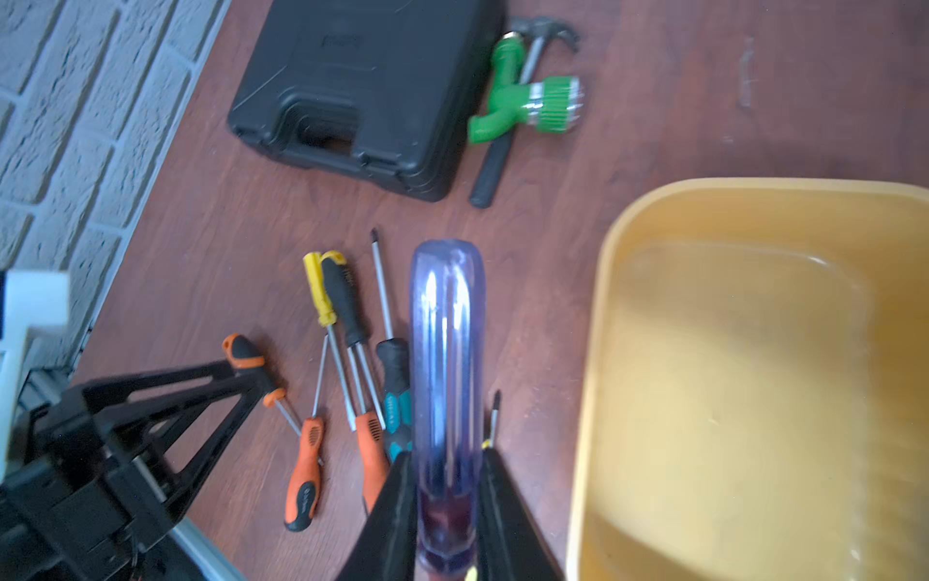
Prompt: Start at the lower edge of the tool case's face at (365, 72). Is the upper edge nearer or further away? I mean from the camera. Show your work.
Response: Normal (right, down, forward): (-0.26, -0.15, -0.95)
Result: further away

